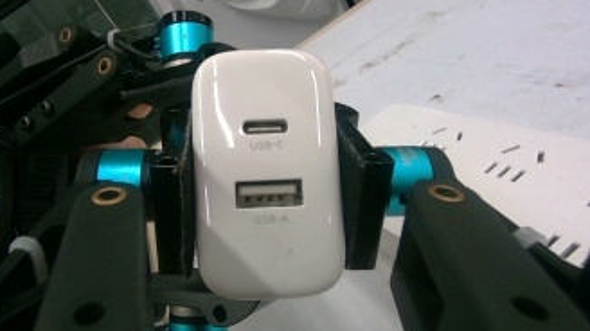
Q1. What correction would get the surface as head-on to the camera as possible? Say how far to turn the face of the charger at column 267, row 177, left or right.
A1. Turn it 9 degrees left.

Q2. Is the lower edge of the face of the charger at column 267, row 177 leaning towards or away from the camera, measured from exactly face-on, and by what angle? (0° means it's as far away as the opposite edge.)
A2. 0 degrees.

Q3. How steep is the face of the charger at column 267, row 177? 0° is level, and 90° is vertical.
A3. 65 degrees.

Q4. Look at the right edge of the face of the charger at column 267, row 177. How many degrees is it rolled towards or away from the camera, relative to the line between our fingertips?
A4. 3 degrees away from the camera.

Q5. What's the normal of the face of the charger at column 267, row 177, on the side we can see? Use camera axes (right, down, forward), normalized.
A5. (0.23, -0.03, -0.97)

